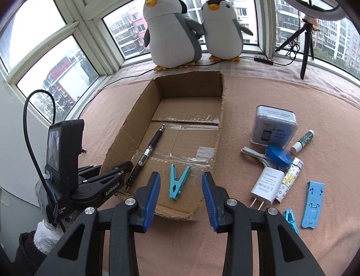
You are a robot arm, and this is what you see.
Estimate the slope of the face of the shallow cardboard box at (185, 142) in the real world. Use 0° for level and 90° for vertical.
1°
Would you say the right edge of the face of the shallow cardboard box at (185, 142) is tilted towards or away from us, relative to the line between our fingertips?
towards us
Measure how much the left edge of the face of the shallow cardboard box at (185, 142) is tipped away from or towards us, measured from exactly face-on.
away from us by 17°
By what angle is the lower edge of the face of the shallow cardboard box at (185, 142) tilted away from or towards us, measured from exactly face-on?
towards us by 31°
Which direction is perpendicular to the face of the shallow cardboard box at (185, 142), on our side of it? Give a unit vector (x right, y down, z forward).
x=-0.29, y=-0.53, z=-0.80
